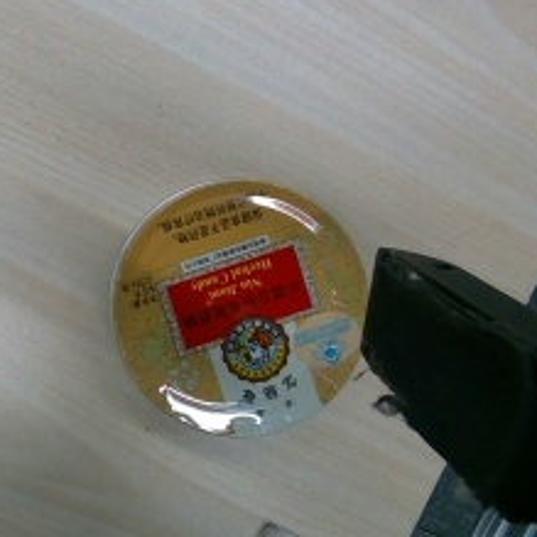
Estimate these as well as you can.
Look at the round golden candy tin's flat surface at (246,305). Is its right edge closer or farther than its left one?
farther
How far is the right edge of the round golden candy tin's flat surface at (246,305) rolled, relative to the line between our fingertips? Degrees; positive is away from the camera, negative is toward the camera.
1
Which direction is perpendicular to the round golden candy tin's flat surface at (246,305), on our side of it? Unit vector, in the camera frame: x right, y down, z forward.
x=0.31, y=0.05, z=-0.95
